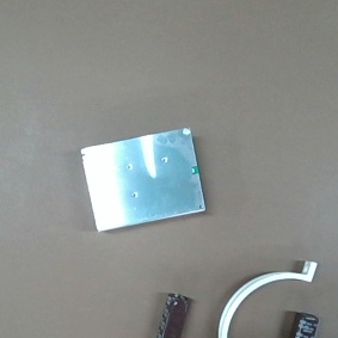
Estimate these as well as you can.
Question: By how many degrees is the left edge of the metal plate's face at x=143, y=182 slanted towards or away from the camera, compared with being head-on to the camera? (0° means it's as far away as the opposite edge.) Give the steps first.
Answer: Normal (right, down, forward): [0.07, -0.06, -1.00]
Result: towards by 1°

